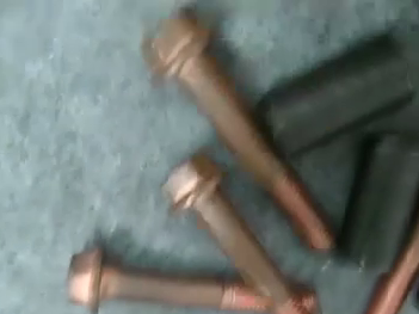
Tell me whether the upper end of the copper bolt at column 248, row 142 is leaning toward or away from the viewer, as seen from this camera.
toward the viewer
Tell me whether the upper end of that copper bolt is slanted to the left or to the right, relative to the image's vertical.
to the left
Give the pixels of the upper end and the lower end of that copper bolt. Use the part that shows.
column 160, row 25 and column 330, row 248
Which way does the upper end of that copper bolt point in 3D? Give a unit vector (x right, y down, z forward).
(-0.63, -0.75, -0.23)
